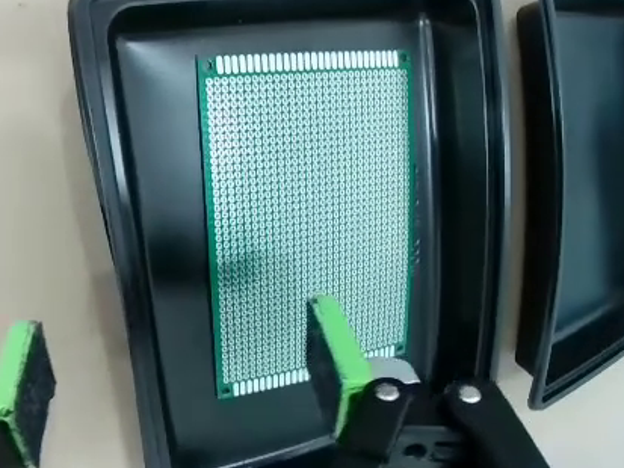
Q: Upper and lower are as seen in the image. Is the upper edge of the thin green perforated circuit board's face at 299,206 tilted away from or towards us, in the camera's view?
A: Towards
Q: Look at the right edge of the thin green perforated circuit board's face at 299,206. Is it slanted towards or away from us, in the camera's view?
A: Away
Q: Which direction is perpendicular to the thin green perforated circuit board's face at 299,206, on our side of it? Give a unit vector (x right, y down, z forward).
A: [0.44, 0.23, -0.87]
